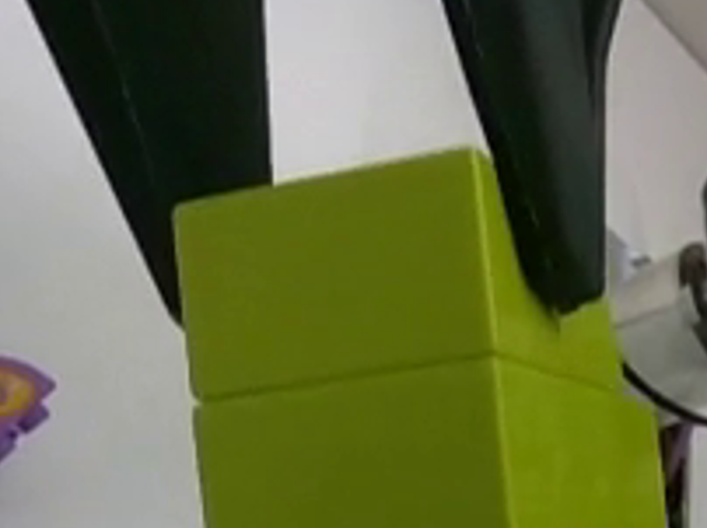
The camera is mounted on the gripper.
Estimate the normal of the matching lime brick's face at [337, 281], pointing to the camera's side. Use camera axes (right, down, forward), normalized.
[-0.41, -0.23, -0.89]

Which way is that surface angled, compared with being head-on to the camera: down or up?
Up.

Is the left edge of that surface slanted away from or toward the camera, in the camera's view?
Away.

